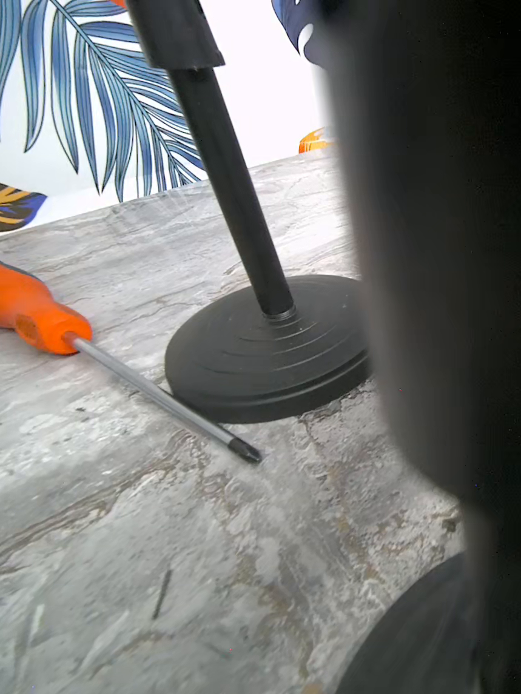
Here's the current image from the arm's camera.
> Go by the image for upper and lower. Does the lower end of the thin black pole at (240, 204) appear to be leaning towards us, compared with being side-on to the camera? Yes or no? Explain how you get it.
Ends: lower (282, 314); upper (189, 68)
Axis, upper to lower (right, down, forward): x=0.30, y=0.76, z=0.58
Result: No.
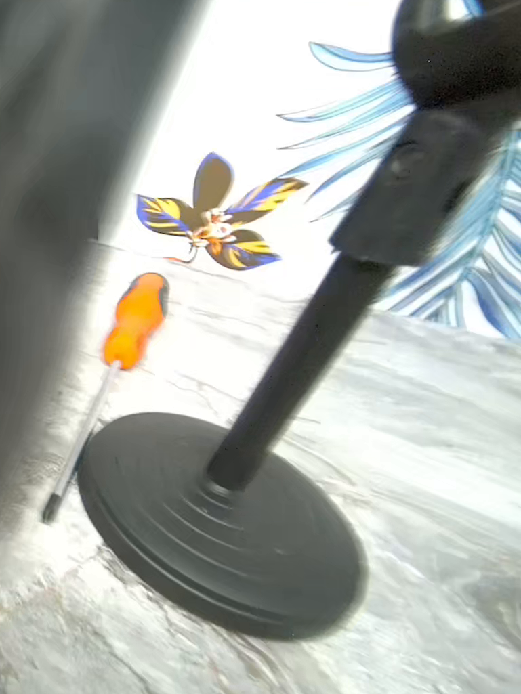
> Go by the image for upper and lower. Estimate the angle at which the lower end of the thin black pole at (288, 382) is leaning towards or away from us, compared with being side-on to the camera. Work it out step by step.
Ends: lower (219, 486); upper (368, 260)
Axis, upper to lower (right, down, forward): x=-0.38, y=0.81, z=0.45
Result: Away from us by 30°.
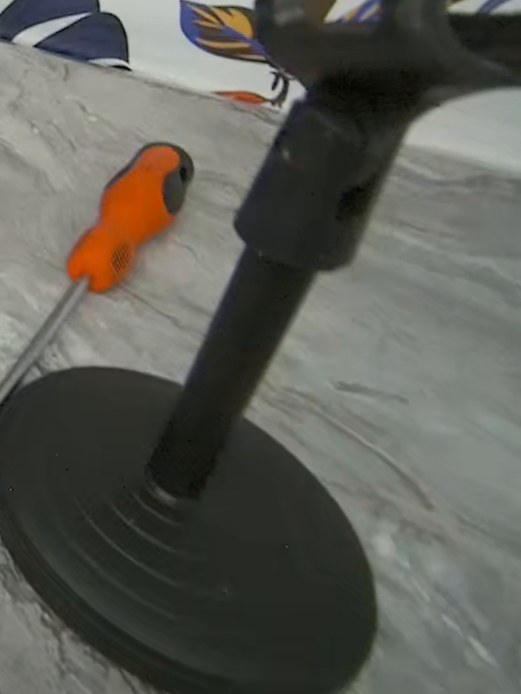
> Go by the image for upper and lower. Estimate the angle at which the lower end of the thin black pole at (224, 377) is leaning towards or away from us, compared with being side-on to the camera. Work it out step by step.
Ends: lower (165, 491); upper (284, 259)
Axis, upper to lower (right, down, forward): x=-0.33, y=0.67, z=0.66
Result: Away from us by 45°.
